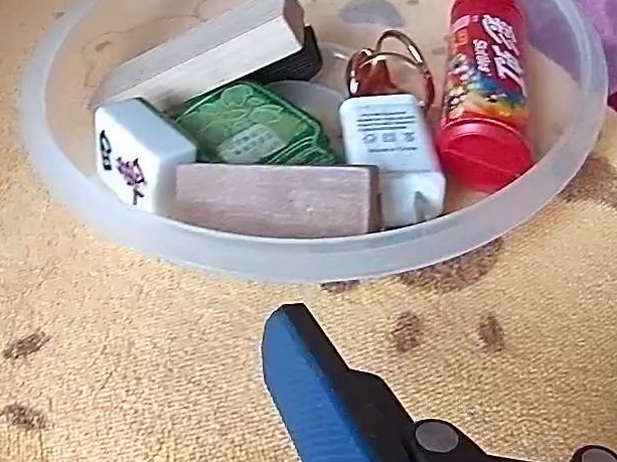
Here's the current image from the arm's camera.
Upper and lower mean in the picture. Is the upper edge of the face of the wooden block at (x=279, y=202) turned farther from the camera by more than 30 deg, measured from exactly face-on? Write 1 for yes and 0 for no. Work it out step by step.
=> Normal (right, down, forward): x=-0.22, y=-0.21, z=-0.95
Result: 0
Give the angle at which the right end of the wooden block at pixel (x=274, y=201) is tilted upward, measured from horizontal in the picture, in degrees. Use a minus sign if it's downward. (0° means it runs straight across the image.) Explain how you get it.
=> Ends: right (x=380, y=203); left (x=167, y=198)
Result: -1
